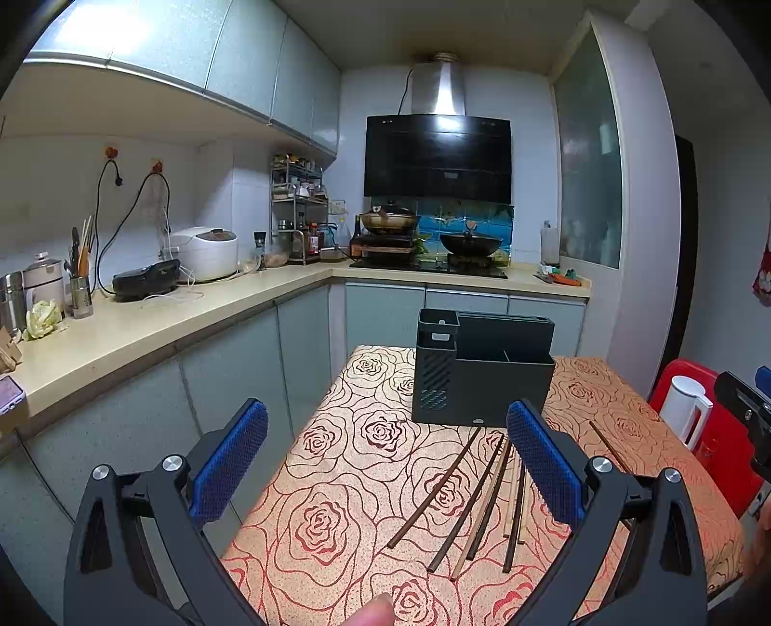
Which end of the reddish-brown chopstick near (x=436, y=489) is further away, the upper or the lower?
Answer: Upper
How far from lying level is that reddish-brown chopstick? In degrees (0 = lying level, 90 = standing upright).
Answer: 1°
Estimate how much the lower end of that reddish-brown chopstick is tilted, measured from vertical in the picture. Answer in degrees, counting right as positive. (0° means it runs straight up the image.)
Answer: -37
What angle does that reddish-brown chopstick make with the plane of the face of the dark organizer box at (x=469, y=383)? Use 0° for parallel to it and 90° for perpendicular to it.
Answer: 66°
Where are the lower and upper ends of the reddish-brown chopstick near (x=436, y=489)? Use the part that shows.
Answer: (x=388, y=547) and (x=479, y=426)
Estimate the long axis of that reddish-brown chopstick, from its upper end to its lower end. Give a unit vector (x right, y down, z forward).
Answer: (-0.57, 0.19, -0.80)
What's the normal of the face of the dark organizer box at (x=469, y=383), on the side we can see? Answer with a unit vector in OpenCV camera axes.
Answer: (-0.18, 0.28, -0.94)
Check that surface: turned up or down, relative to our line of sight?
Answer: Down
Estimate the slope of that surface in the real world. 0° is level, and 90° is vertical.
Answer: 89°
